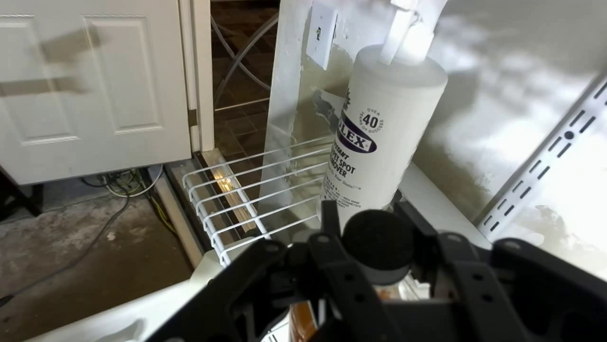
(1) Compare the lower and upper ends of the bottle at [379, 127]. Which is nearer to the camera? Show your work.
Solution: Ends: upper [421, 12]; lower [342, 229]
Axis, lower to upper (right, down, forward): [0.17, -0.77, -0.62]
Result: the upper end
